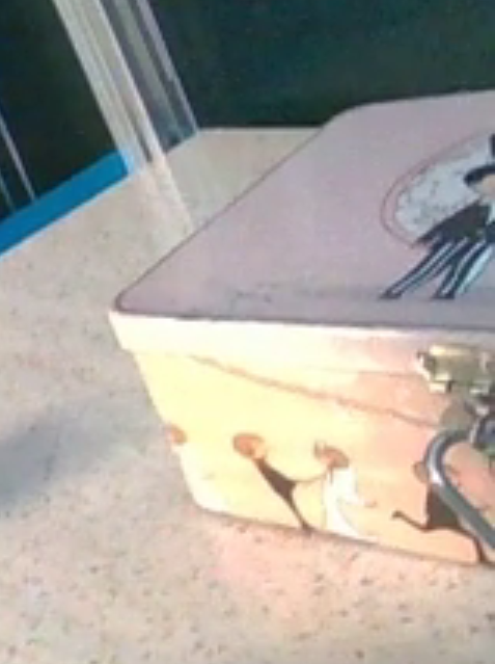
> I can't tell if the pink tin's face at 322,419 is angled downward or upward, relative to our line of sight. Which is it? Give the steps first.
Normal (right, down, forward): (-0.51, 0.53, -0.68)
Result: down
